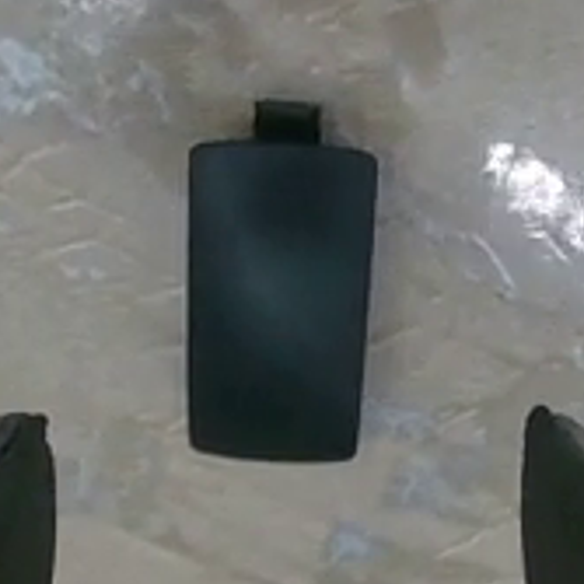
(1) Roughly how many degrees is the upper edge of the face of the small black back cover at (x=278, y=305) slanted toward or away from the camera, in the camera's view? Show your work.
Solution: Normal (right, down, forward): x=-0.06, y=0.48, z=-0.87
Result: toward by 30°
